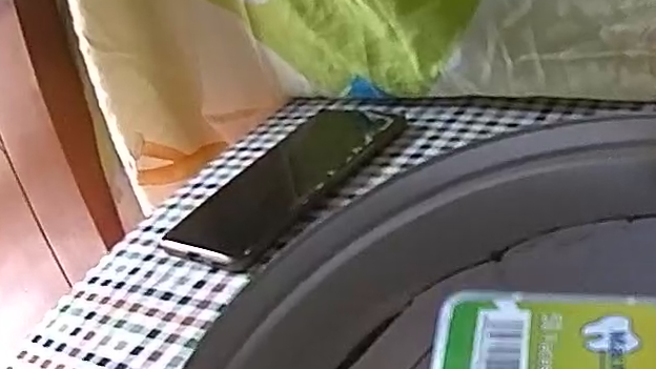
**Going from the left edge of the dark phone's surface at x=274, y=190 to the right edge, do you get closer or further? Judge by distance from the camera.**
closer

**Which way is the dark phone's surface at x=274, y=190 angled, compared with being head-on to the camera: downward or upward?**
up

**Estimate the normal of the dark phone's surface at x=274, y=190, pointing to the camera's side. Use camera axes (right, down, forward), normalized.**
(-0.26, -0.84, -0.47)

